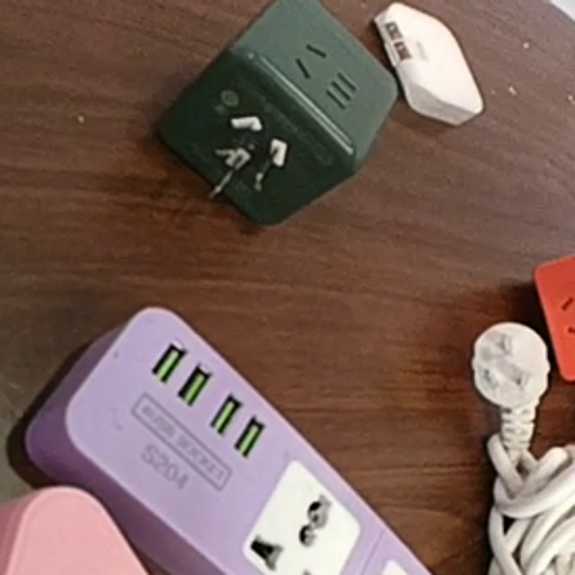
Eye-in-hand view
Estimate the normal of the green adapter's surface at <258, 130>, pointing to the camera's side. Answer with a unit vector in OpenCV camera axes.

x=-0.35, y=0.66, z=-0.67

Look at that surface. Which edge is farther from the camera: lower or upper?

lower

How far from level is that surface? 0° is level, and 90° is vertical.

89 degrees

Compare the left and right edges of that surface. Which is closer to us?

right

